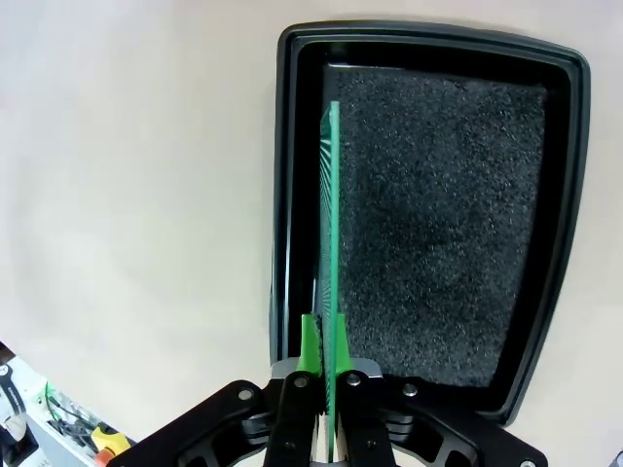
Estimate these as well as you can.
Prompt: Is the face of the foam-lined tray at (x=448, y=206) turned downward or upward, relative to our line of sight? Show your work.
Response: Normal (right, down, forward): [-0.33, 0.23, -0.92]
Result: down

